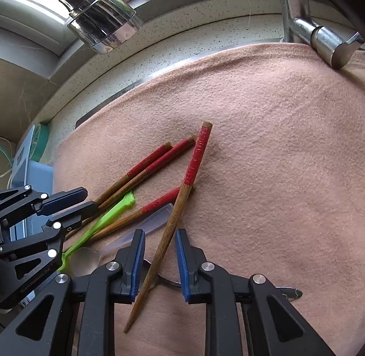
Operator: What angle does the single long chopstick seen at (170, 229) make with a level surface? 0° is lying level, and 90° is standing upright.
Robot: 3 degrees
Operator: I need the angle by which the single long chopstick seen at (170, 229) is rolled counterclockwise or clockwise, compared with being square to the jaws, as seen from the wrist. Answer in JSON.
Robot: {"direction": "clockwise", "degrees": 19}
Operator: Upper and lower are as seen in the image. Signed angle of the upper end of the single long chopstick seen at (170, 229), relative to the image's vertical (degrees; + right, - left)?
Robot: 21
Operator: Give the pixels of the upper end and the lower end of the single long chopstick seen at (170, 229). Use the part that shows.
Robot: (208, 122) and (125, 333)
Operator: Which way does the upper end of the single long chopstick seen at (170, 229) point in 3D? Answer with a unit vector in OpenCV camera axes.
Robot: (0.33, -0.94, -0.03)
